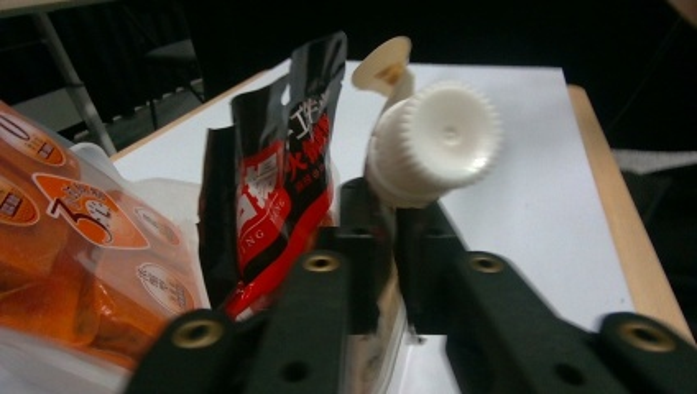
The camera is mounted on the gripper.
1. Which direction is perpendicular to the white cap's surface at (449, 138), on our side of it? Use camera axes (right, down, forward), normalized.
x=-0.06, y=0.00, z=-1.00
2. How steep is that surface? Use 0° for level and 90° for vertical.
54°
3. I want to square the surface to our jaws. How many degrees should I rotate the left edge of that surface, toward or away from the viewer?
turn it toward the viewer by 3°
